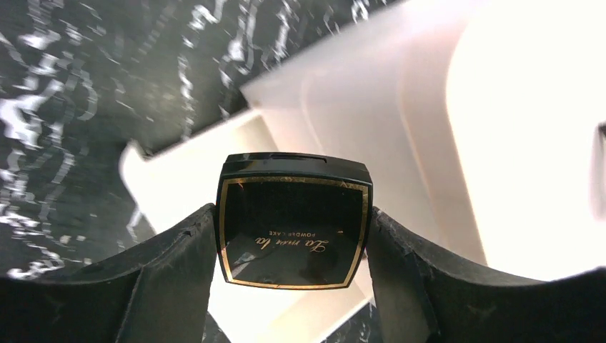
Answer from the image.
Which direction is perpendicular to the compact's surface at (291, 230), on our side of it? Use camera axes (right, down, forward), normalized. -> x=0.06, y=0.45, z=-0.89
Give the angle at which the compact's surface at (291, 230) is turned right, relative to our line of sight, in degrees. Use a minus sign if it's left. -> 2
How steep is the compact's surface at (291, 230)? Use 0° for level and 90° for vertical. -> 29°
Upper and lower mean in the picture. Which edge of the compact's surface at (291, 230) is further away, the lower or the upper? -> lower
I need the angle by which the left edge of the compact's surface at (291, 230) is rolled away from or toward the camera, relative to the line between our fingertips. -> toward by 3°
